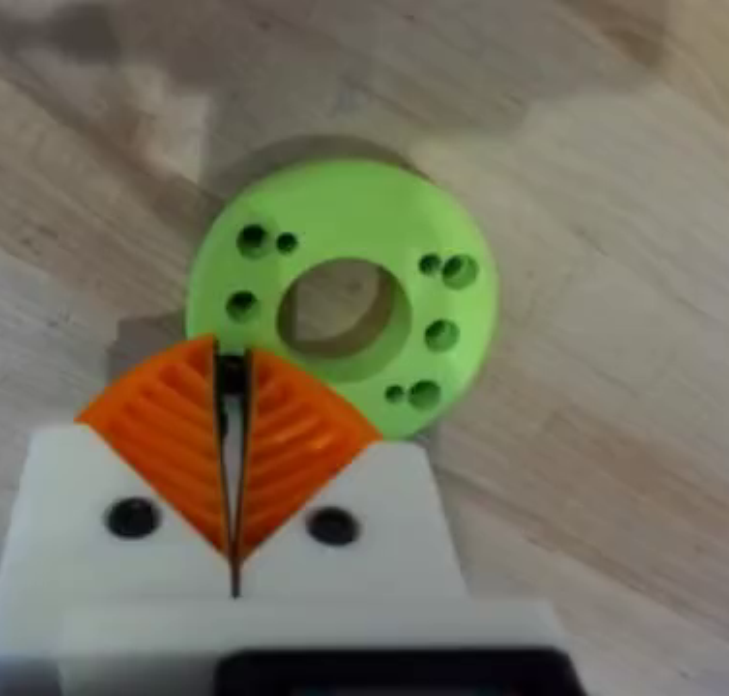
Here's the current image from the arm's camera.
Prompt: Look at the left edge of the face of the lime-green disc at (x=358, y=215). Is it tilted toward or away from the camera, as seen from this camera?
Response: Toward the camera.

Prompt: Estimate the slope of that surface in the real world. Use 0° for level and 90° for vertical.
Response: 1 degree.

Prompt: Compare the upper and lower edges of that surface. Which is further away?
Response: The lower edge.

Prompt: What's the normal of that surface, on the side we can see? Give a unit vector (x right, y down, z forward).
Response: [0.21, 0.32, -0.92]

